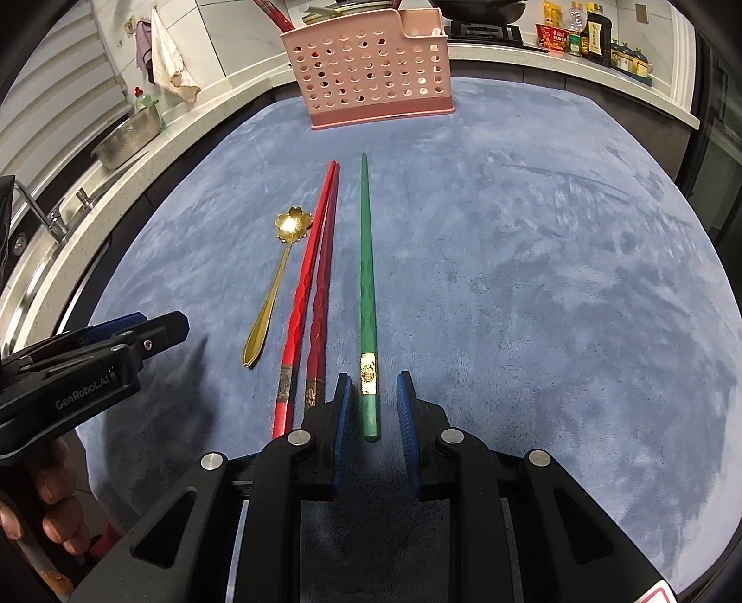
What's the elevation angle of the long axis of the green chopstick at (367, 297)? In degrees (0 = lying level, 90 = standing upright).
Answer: 1°
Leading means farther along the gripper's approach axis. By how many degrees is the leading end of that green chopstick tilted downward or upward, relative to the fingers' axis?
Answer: 42° upward
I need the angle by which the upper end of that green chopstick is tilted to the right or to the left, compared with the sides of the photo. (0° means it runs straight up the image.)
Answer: 2° to the left
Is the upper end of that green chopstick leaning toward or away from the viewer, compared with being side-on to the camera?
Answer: away from the viewer
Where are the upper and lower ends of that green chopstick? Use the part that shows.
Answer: (364, 153) and (372, 442)
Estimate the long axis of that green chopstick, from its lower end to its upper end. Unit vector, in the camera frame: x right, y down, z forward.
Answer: (-0.03, -0.81, 0.58)
